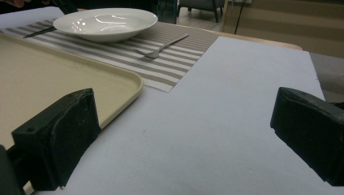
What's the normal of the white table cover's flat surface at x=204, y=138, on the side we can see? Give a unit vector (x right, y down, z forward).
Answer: (0.01, -0.80, -0.60)
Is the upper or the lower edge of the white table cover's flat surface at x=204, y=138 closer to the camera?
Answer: lower
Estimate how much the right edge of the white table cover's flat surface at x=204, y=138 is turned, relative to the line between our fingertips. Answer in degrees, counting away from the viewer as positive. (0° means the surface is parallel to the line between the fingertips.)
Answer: 0
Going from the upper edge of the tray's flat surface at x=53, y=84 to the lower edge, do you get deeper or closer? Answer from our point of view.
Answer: closer
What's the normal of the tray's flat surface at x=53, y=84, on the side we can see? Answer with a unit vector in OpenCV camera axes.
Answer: (0.02, -0.78, -0.63)
